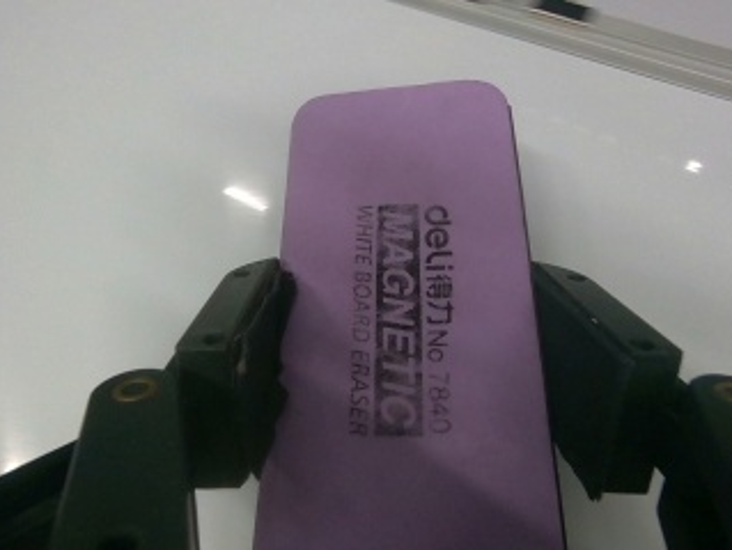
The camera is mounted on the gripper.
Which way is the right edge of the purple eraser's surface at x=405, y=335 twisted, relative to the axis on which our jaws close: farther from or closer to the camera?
closer to the camera
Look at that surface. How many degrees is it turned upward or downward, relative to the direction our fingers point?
37° upward
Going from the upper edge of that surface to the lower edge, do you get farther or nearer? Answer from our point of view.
nearer
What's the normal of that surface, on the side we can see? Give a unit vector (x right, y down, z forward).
x=-0.14, y=-0.34, z=-0.93
